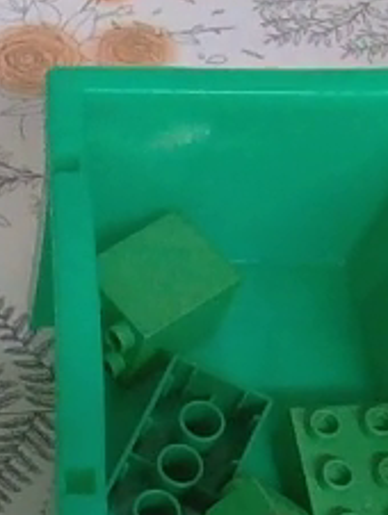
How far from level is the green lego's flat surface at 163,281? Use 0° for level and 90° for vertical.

3°

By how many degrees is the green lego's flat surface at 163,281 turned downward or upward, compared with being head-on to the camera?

33° up

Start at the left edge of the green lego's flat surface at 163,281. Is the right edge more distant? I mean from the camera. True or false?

True

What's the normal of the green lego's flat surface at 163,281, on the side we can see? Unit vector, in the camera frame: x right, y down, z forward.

x=0.23, y=-0.55, z=-0.80

